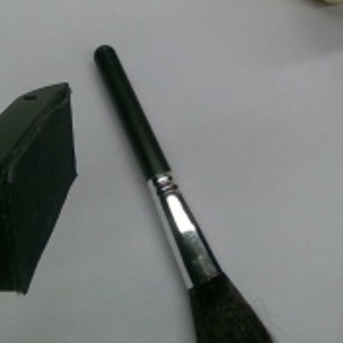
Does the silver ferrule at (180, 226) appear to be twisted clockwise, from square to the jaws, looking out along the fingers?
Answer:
Nope
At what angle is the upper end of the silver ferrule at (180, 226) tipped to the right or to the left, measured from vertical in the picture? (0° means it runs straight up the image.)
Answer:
Left by 24°
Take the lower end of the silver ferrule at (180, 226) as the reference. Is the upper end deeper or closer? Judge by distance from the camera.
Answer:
Deeper
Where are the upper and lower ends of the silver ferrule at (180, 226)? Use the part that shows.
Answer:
(158, 174) and (204, 281)
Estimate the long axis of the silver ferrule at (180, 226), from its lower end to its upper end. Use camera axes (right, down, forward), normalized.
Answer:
x=-0.39, y=-0.86, z=0.32
